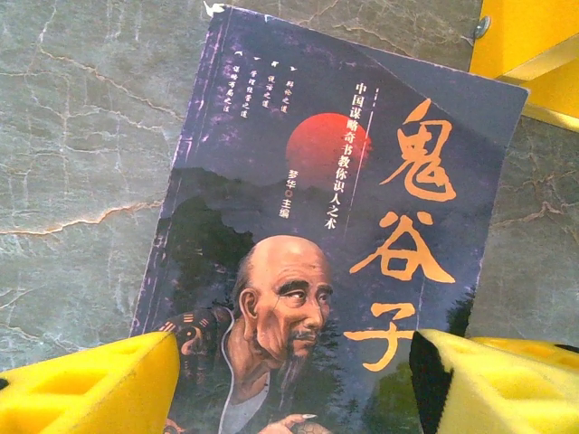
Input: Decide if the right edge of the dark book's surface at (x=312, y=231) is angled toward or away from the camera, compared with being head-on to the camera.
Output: away
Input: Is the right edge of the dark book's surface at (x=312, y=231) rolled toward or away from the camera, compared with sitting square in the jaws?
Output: away
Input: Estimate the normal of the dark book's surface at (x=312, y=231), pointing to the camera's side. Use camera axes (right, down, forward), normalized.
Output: x=0.15, y=-0.01, z=-0.99
